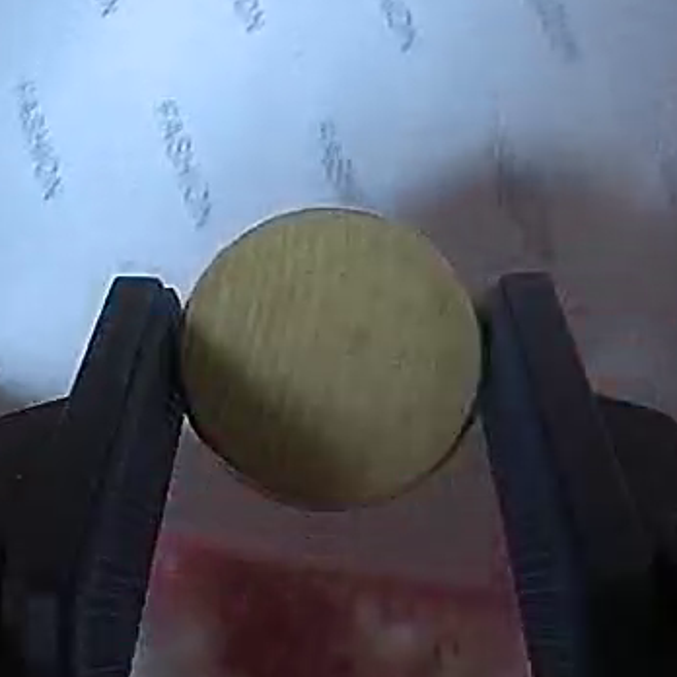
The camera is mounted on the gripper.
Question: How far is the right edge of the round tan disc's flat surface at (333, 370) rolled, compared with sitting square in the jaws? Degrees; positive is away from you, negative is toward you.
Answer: -5

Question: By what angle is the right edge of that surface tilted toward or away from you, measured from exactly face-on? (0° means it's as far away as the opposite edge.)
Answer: 5° toward

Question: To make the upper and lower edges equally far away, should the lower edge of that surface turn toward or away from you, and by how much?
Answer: 0°

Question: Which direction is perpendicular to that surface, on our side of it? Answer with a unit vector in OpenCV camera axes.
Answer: [-0.08, -0.03, -1.00]

